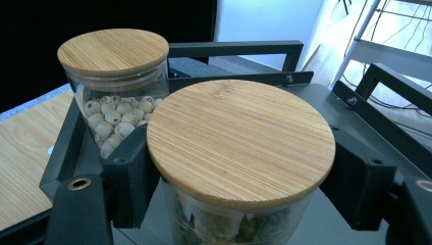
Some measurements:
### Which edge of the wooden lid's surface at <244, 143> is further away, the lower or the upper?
The upper edge.

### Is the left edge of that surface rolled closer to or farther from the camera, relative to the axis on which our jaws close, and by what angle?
0 deg.

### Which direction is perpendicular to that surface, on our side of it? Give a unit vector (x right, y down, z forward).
(0.01, -0.75, -0.66)

